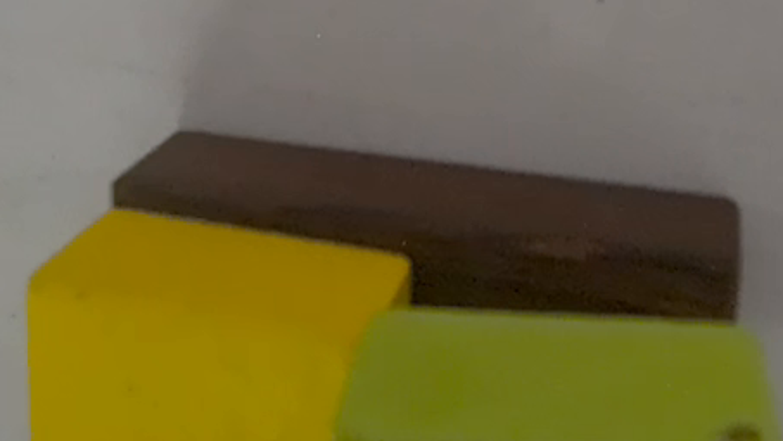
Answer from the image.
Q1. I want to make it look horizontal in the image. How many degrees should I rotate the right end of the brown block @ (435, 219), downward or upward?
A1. Turn it up by 12°

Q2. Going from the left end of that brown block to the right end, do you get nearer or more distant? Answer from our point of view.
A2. Nearer

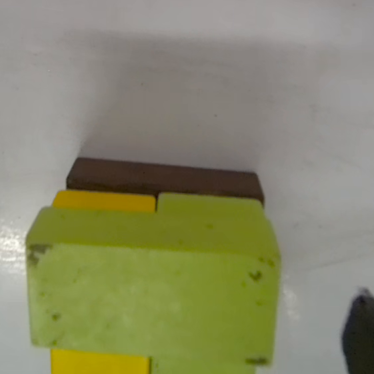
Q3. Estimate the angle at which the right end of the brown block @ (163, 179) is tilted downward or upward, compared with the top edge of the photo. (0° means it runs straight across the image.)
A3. Down by 4°

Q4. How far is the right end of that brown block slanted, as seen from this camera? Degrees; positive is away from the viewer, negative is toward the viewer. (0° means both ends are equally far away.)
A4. 1

